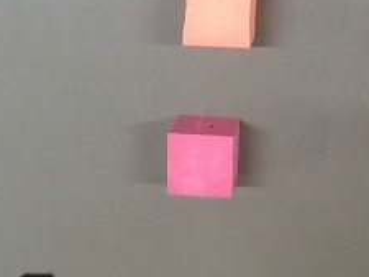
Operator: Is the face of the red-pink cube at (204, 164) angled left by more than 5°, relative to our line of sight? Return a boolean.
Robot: true
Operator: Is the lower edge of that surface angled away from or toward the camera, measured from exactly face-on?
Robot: away
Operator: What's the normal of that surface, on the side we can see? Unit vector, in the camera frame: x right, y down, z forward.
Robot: [-0.25, 0.29, -0.92]
